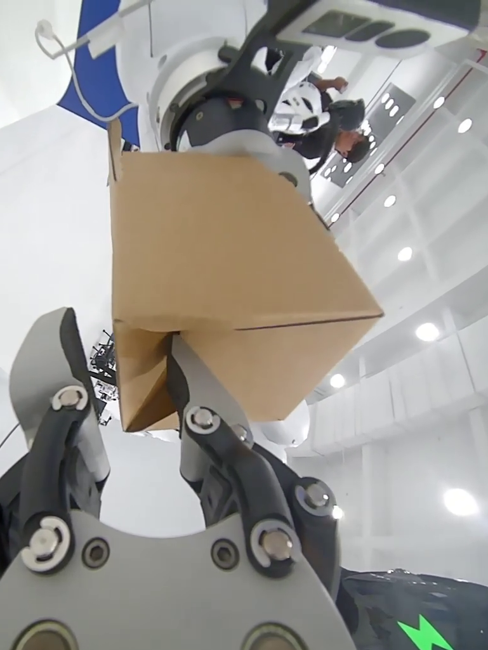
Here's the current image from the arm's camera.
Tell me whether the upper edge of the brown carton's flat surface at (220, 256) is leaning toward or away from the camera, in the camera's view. away
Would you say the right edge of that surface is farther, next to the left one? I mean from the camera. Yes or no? yes
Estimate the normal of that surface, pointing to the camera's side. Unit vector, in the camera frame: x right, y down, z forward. (0.26, -0.62, -0.74)
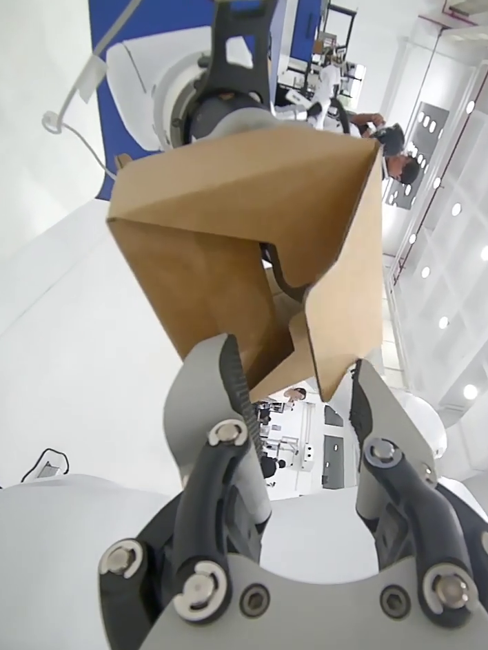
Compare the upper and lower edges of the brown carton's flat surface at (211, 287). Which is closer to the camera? upper
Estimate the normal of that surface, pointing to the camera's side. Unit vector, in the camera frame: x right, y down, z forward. (0.18, 0.53, -0.83)
